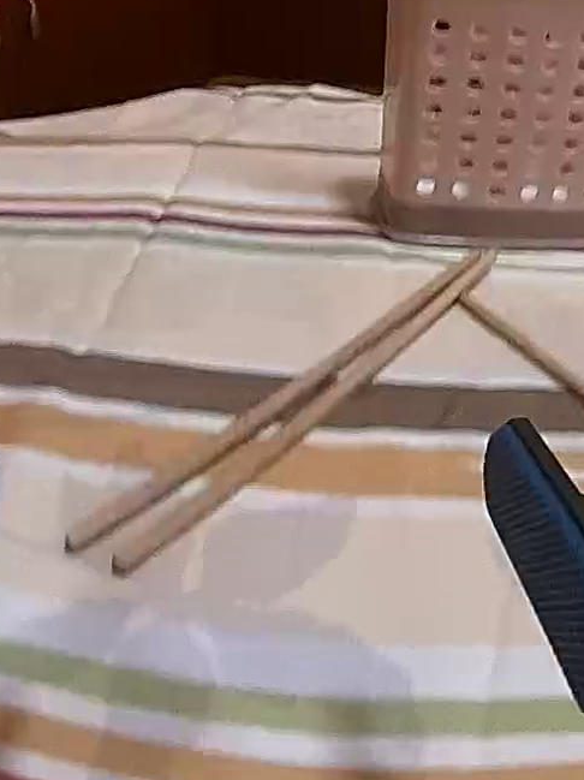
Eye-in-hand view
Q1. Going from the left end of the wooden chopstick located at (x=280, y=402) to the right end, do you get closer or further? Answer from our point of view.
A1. Further.

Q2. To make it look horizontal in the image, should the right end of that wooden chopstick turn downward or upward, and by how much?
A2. Turn it 36 degrees downward.

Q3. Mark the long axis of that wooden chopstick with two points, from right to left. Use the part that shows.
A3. (x=488, y=245) and (x=66, y=548)

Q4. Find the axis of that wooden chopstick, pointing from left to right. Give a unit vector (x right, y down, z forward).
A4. x=0.67, y=-0.48, z=0.56

